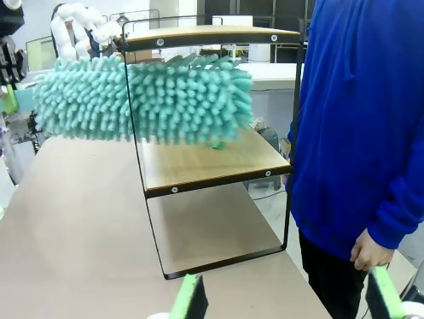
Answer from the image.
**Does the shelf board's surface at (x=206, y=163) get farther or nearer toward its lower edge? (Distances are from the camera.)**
nearer

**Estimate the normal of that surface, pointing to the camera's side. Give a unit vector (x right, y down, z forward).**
x=-0.05, y=-0.90, z=-0.44

